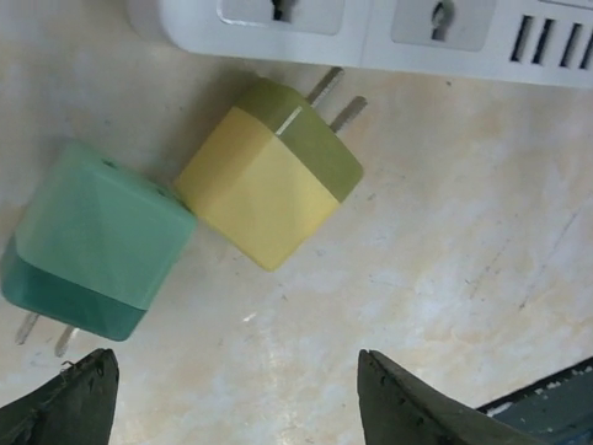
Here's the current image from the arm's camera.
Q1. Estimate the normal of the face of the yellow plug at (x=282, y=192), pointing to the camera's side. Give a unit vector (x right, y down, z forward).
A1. (0.46, 0.37, -0.80)

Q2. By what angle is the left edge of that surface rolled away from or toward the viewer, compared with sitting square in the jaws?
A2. 22° toward the viewer

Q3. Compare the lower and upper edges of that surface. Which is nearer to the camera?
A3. The upper edge

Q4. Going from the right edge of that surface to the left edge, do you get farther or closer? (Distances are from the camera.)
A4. Closer

